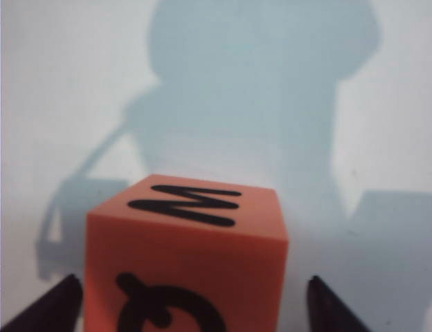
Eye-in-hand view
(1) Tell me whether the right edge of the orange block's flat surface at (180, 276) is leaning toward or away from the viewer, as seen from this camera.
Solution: toward the viewer
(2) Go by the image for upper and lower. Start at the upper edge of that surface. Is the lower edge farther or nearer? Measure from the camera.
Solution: farther
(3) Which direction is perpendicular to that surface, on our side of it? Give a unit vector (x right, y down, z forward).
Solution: x=-0.10, y=0.16, z=-0.98
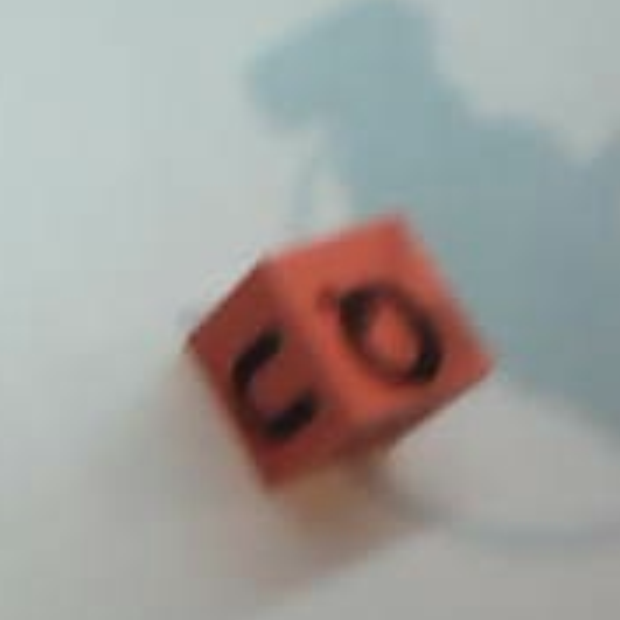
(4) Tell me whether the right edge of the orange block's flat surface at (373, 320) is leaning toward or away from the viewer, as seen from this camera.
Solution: away from the viewer
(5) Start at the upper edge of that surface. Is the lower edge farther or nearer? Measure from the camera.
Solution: nearer
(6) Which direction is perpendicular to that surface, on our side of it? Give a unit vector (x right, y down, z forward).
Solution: x=0.46, y=-0.43, z=-0.77
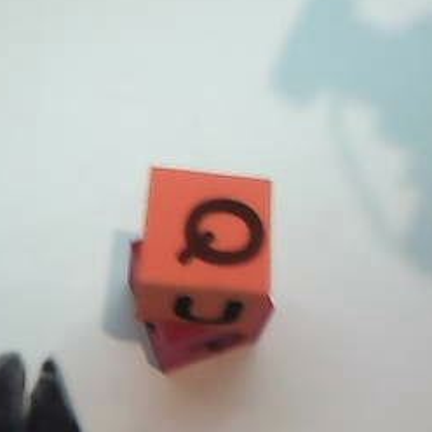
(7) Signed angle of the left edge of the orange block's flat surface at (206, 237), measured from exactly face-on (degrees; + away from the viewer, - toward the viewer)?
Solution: -5
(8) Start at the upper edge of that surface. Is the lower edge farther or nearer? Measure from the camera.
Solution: nearer
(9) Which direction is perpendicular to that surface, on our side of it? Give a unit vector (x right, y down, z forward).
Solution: x=0.10, y=-0.41, z=-0.91
